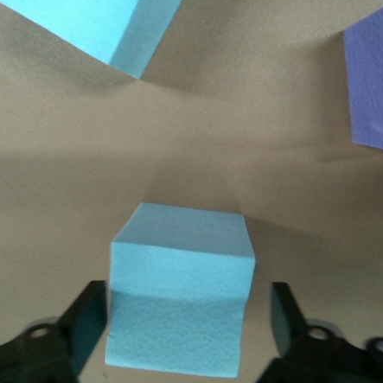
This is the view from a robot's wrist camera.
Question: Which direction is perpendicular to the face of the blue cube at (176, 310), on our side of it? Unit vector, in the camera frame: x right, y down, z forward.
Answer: (-0.07, 0.18, -0.98)

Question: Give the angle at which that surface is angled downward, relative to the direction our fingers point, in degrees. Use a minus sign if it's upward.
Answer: 3

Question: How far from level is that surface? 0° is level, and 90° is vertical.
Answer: 4 degrees

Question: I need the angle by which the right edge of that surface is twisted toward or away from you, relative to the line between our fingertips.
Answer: toward by 1 degree

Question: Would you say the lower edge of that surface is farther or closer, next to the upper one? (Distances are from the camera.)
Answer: farther

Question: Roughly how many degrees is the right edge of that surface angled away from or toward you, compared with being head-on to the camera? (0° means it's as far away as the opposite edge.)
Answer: toward by 7 degrees

